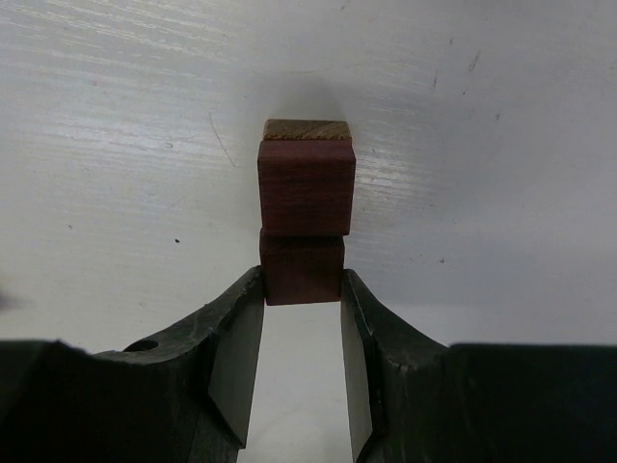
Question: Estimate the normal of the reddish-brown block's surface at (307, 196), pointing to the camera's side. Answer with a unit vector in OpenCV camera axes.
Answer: x=0.01, y=0.57, z=-0.82

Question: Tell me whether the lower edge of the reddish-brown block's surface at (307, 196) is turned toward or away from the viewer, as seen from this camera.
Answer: away

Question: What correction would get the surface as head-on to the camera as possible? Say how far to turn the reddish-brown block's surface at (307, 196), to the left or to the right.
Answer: 0 deg

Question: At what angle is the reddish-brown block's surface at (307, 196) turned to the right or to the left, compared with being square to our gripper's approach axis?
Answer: right by 2 deg

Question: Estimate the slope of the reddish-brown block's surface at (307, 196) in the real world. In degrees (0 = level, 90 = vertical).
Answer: 3 deg

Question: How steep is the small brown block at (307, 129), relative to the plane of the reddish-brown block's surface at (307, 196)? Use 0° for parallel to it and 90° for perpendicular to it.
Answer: 0 deg

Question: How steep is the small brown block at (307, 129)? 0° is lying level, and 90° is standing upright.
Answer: 1 deg

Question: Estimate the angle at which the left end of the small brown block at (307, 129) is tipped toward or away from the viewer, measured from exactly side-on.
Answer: toward by 1 deg

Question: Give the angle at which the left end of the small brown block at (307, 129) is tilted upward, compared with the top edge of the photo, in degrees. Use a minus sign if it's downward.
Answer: 0

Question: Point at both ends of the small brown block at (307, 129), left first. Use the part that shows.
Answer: (263, 129) and (351, 130)

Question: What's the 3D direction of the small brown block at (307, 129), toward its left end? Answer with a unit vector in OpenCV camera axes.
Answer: x=-1.00, y=0.00, z=-0.02

